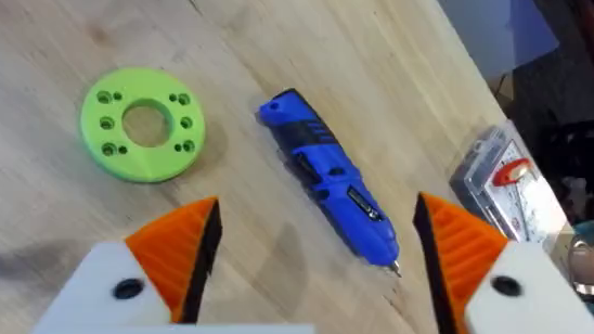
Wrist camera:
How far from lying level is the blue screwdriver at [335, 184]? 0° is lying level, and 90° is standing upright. 3°
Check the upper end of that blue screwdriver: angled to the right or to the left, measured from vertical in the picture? Left
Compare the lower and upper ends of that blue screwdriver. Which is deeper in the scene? Lower
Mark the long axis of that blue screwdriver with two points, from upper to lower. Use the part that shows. [273, 96] and [399, 275]
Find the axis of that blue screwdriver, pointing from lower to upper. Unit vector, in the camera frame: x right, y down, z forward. [-0.58, -0.80, -0.16]
